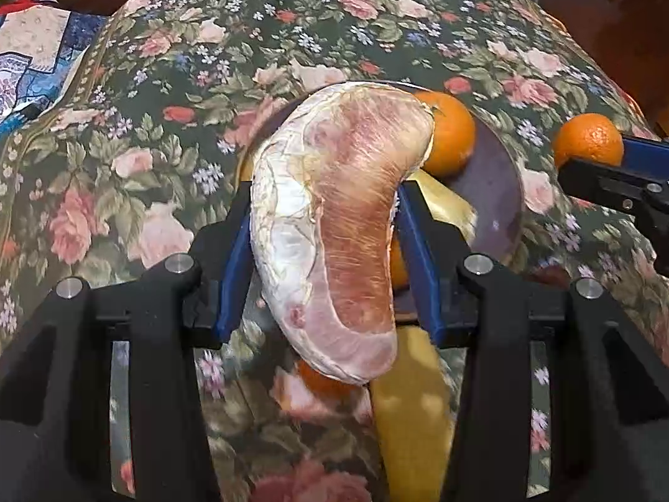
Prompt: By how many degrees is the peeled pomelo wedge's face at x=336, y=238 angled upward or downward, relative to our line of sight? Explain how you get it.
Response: Normal (right, down, forward): x=0.45, y=-0.25, z=-0.86
Result: 18° up

